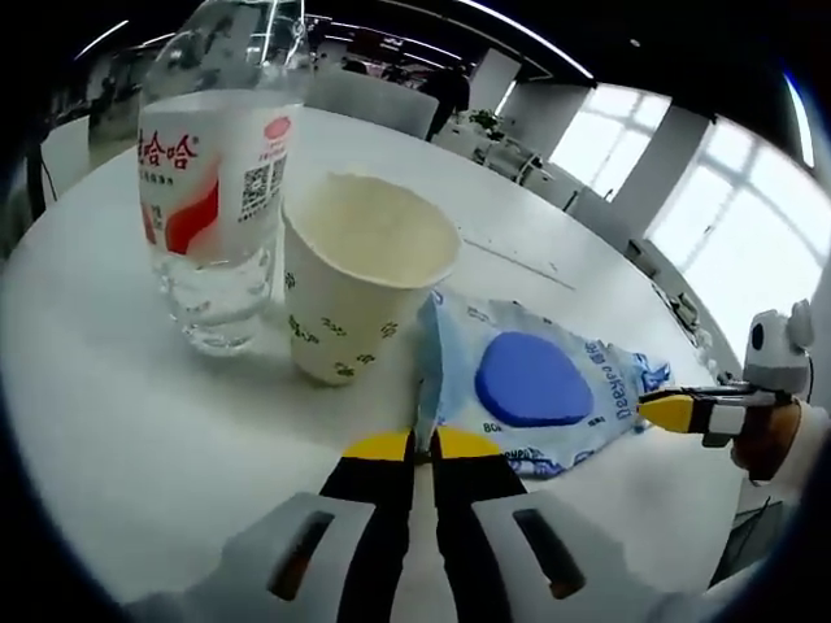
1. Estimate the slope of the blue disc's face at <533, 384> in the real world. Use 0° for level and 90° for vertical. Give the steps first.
Normal (right, down, forward): [0.37, -0.62, -0.69]
Up: [0.37, -0.66, -0.66]
Result: 3°
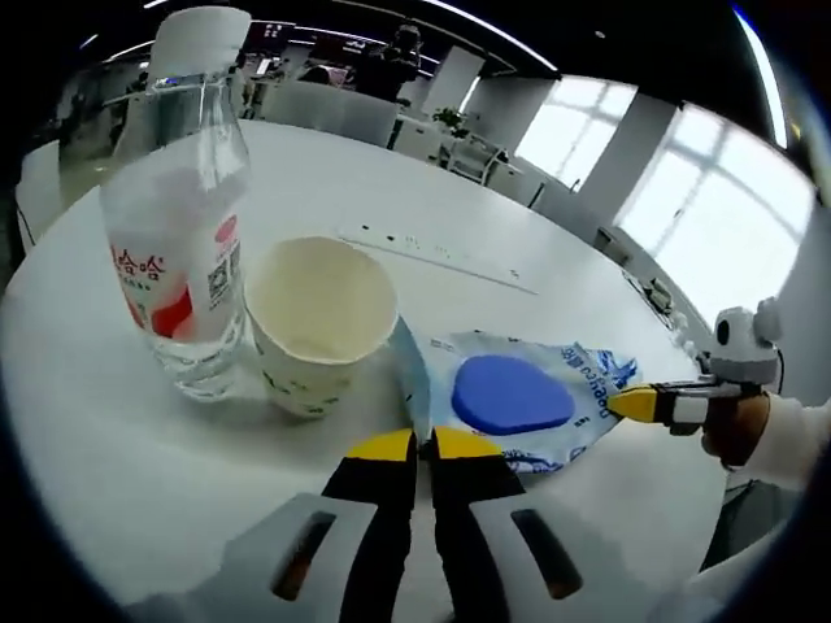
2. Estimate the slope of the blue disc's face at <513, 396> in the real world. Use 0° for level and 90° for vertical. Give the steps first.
Normal (right, down, forward): [0.26, -0.77, -0.58]
Up: [0.38, -0.68, -0.62]
Result: 9°
